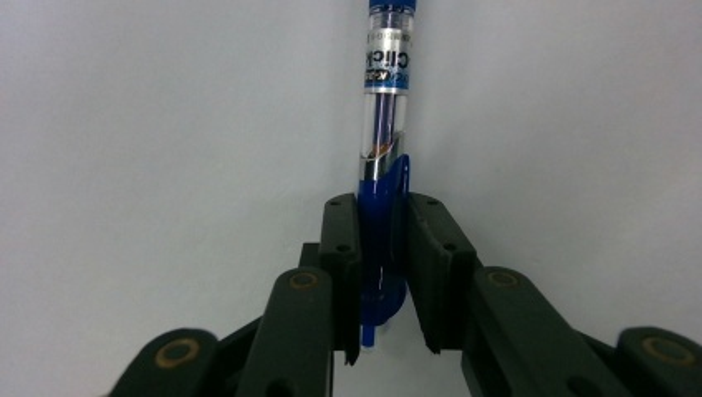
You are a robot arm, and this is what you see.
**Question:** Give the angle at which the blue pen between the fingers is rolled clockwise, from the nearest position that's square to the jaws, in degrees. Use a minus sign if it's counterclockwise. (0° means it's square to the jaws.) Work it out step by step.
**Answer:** Ends: upper column 387, row 0; lower column 379, row 347
Axis, lower to upper (right, down, forward): (0.00, -0.97, -0.23)
Fingers: (0.00, -0.30, 0.95)
Result: 0

